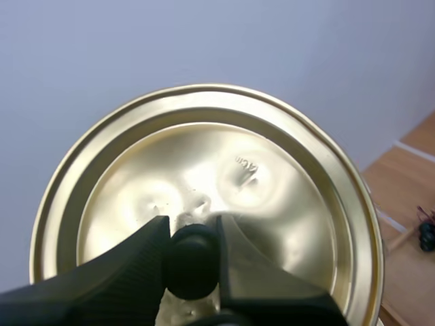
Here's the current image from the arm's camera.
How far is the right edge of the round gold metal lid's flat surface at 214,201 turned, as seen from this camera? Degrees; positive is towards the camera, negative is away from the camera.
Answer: 5
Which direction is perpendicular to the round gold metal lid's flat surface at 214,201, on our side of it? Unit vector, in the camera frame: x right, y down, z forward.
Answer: x=-0.08, y=-0.06, z=-1.00
